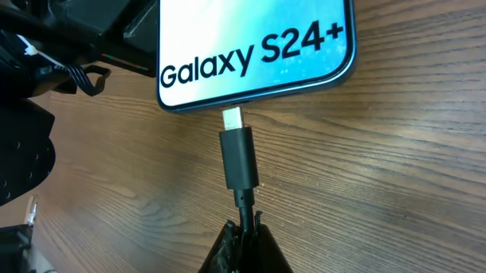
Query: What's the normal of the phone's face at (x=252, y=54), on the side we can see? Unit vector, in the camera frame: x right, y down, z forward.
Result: [-0.51, -0.10, -0.86]
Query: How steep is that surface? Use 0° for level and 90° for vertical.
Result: 6 degrees.
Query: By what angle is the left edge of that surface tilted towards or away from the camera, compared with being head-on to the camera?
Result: Away from the camera by 31 degrees.
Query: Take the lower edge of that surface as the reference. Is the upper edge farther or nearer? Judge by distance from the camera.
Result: Farther.
